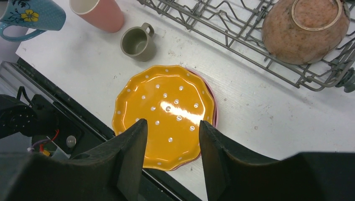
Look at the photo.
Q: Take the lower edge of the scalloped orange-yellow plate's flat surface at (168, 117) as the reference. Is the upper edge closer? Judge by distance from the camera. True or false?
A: false
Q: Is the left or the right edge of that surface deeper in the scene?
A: the left edge
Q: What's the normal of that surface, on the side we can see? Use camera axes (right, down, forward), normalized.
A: [-0.24, -0.23, -0.94]
